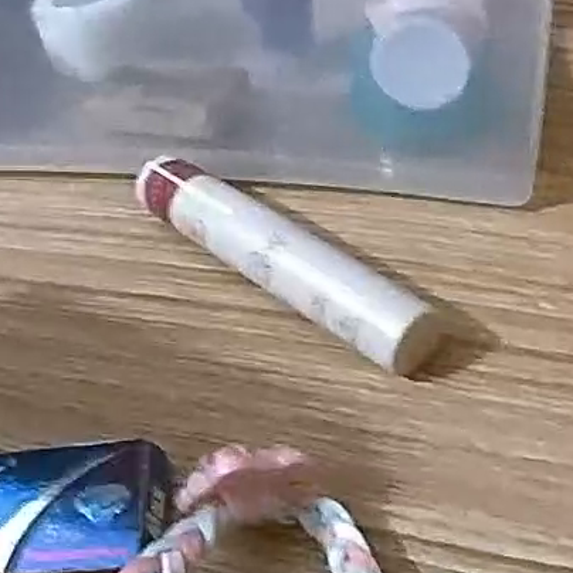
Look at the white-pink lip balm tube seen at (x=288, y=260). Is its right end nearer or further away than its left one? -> Nearer
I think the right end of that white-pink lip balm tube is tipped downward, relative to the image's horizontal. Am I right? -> Yes
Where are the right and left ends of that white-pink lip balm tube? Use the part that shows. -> (x=430, y=356) and (x=144, y=167)
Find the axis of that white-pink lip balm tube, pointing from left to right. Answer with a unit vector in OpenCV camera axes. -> (0.67, 0.46, -0.59)
